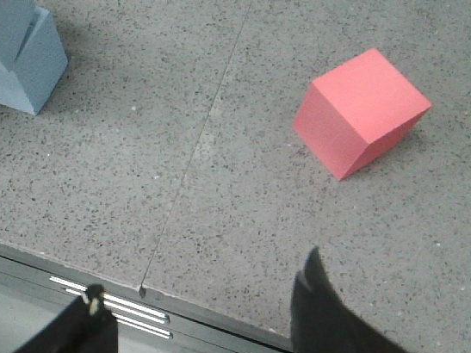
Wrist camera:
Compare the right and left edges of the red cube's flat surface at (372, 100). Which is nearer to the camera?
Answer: the left edge
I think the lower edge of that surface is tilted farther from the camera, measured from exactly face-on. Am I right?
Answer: no
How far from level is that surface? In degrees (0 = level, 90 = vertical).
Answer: 0 degrees
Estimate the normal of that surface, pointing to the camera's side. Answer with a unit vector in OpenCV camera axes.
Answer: x=0.12, y=-0.43, z=-0.90
